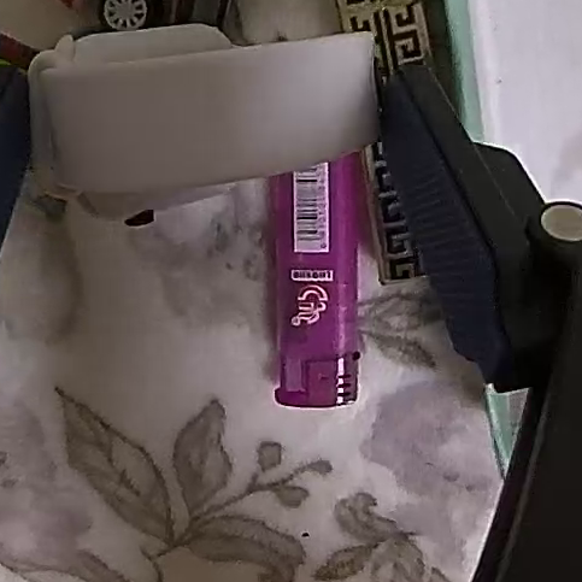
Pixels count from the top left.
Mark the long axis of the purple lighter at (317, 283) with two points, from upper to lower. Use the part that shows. (313, 156) and (318, 409)
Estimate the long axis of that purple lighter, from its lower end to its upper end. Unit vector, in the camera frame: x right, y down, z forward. x=-0.03, y=-0.97, z=-0.24
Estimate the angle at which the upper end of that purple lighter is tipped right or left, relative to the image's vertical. 1 deg left
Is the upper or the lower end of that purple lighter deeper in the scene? lower
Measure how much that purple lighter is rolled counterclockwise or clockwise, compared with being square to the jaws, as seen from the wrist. 2 deg counterclockwise
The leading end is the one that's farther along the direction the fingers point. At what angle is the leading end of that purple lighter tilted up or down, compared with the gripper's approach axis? 58 deg up
